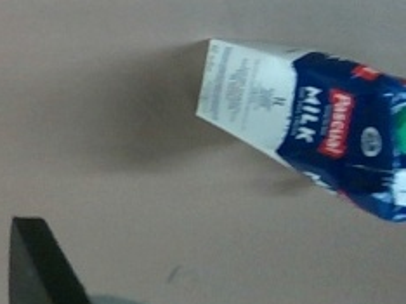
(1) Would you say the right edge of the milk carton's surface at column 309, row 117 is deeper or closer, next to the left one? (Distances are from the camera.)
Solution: closer
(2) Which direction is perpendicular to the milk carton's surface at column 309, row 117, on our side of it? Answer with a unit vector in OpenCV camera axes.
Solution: x=-0.83, y=-0.01, z=-0.56
